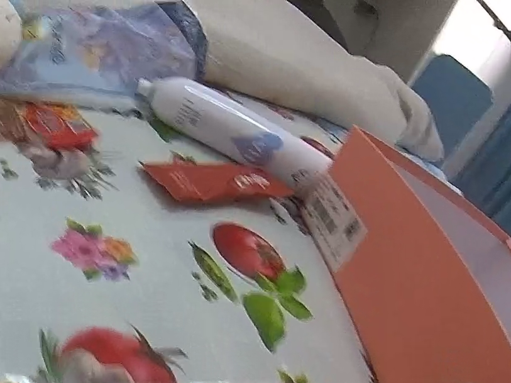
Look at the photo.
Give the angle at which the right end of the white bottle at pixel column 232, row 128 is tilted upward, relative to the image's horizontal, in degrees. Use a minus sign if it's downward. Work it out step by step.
Ends: right column 322, row 181; left column 138, row 84
Result: -28

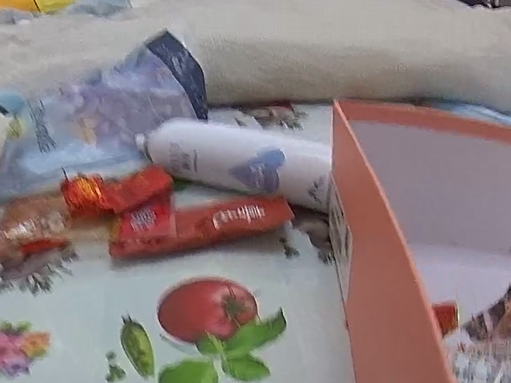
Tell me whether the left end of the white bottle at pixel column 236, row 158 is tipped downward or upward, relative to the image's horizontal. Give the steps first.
Ends: left column 137, row 139; right column 333, row 183
Result: up

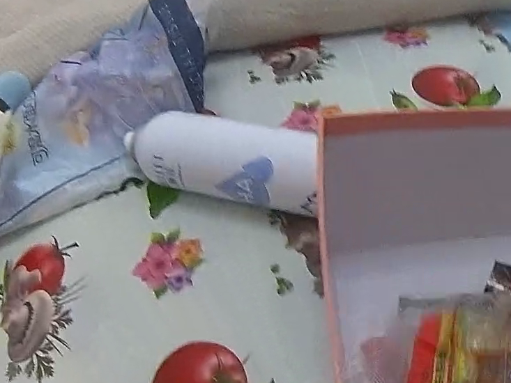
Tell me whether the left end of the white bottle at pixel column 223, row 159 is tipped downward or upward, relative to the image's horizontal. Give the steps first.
Ends: left column 124, row 142; right column 325, row 178
Result: up

